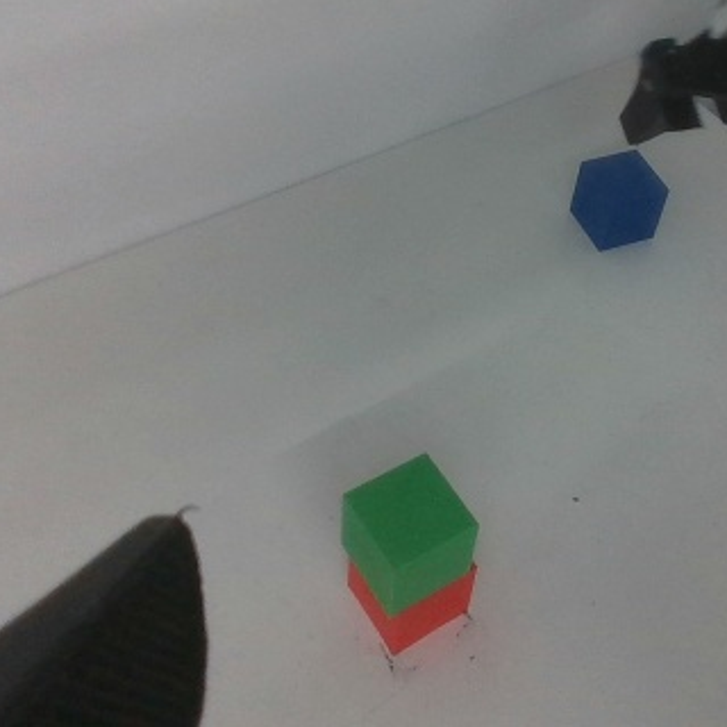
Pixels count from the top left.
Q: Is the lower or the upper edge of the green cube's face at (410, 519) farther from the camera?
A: upper
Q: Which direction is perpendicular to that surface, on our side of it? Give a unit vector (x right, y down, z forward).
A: [-0.02, -0.60, -0.80]
